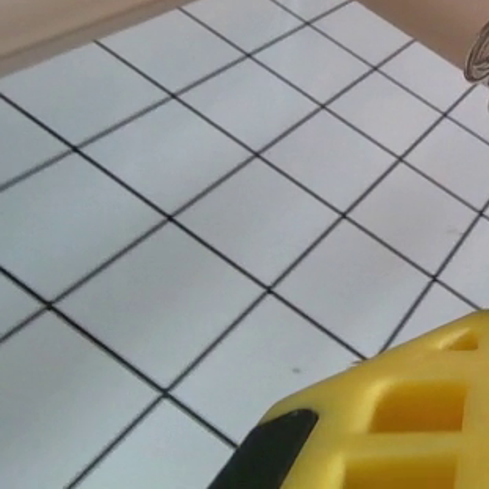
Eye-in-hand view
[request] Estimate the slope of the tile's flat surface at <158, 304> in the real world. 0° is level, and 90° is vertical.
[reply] 0 deg.
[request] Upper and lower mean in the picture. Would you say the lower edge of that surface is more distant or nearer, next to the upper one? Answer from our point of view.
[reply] Nearer.
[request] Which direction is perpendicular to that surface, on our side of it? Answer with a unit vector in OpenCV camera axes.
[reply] (0.12, -0.56, -0.82)
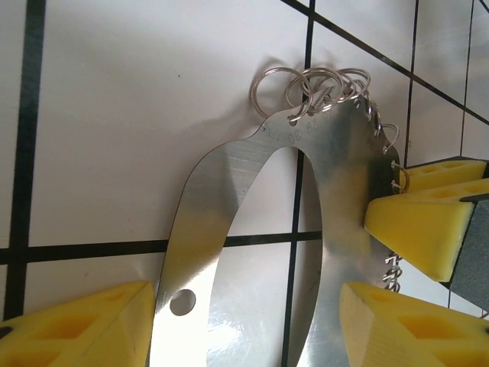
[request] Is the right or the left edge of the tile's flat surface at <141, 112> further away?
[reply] The right edge.
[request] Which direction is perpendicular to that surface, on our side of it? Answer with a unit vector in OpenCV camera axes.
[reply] (0.61, 0.05, -0.79)
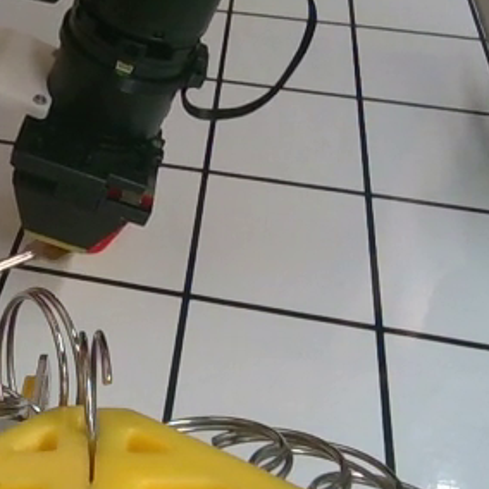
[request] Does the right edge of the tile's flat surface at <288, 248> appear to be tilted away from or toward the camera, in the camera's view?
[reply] Away from the camera.
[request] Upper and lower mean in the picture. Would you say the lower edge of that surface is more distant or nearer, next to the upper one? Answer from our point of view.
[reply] Nearer.
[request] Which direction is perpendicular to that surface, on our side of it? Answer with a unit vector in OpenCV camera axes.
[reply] (0.15, -0.65, -0.74)
